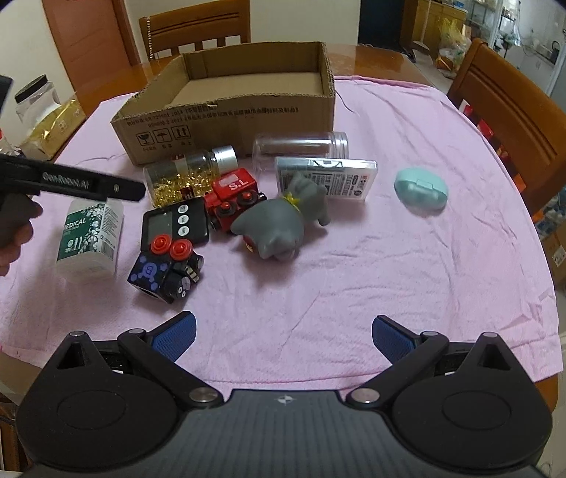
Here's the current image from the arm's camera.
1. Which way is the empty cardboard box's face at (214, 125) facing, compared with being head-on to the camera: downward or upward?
Down
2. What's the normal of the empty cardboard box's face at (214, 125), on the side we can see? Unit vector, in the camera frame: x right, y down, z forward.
x=-0.05, y=0.83, z=-0.56
